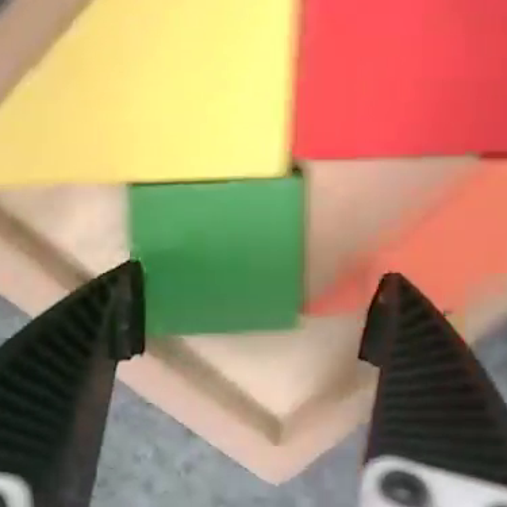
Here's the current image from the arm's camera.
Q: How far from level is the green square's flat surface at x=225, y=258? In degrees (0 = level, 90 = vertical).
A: 2 degrees
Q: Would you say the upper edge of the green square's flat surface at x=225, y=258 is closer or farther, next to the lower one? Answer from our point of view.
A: closer
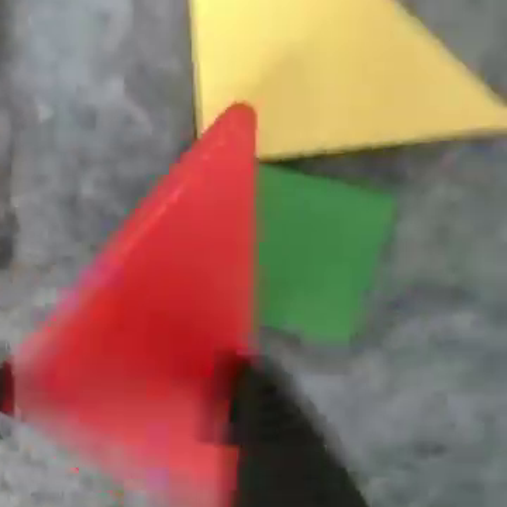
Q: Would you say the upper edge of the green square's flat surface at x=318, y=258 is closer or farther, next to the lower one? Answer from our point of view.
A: closer
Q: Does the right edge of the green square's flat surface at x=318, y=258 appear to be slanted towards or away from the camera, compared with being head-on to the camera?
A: away
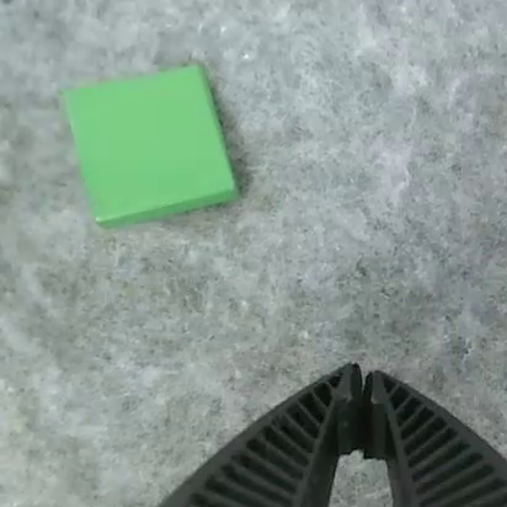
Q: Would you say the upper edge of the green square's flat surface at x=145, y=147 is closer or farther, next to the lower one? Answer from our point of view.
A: farther
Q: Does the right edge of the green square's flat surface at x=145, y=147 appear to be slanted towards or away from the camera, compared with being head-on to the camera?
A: towards
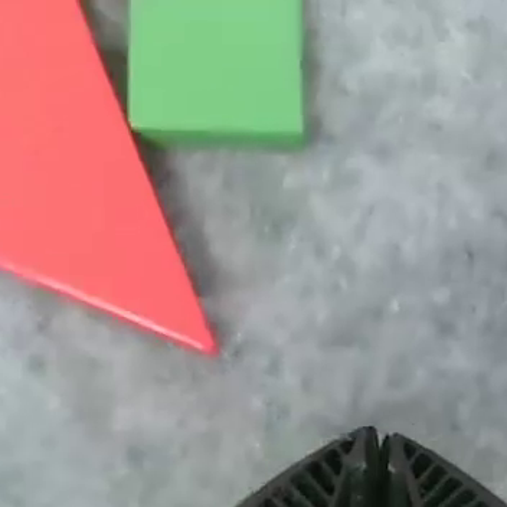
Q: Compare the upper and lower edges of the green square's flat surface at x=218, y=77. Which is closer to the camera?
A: lower
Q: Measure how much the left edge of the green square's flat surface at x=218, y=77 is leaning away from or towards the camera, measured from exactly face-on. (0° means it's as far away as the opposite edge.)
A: away by 2 degrees
